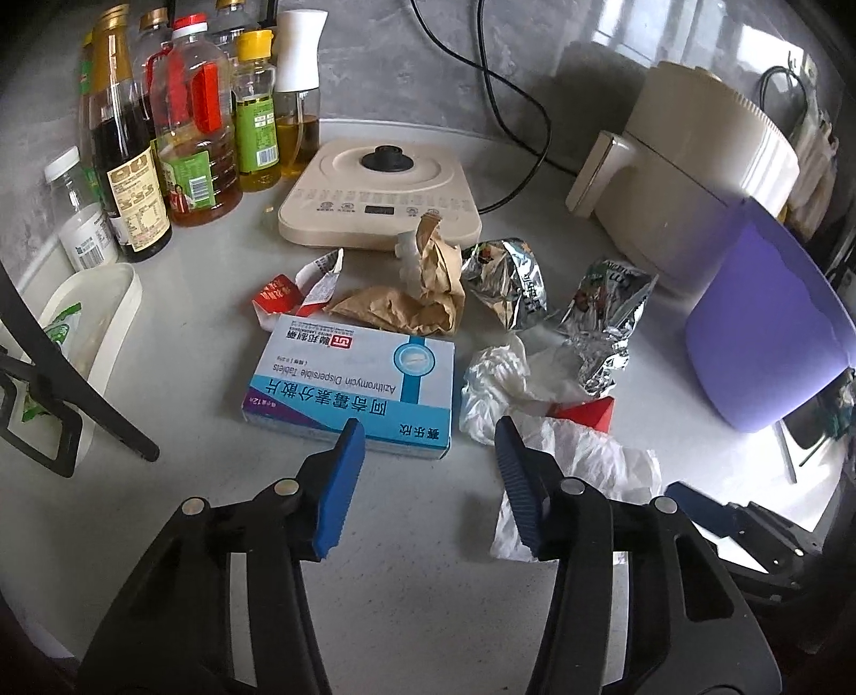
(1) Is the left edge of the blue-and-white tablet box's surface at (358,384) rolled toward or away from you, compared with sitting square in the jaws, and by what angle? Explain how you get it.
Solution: Normal (right, down, forward): x=0.16, y=-0.58, z=-0.79
Line between the fingertips: x=1.00, y=0.01, z=0.02
Result: Toward me by 9 deg.
